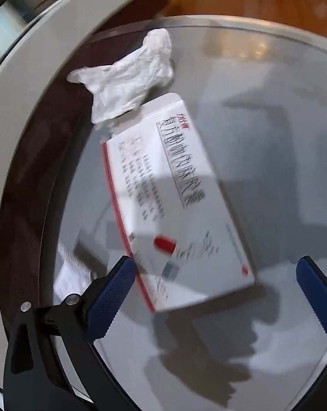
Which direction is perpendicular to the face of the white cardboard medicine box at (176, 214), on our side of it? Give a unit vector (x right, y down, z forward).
x=-0.25, y=-0.13, z=-0.96

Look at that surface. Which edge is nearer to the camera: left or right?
Right.

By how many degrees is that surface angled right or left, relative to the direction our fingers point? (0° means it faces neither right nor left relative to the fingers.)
0°.

